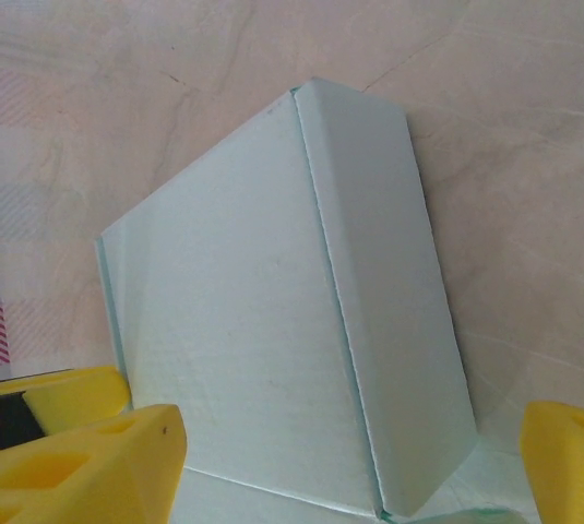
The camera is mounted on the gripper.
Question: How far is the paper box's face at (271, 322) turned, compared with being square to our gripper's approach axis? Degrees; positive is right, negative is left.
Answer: -43

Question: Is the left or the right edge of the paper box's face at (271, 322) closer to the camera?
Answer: the right edge

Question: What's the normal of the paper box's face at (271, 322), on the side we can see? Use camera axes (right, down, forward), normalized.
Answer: (-0.75, 0.10, -0.65)

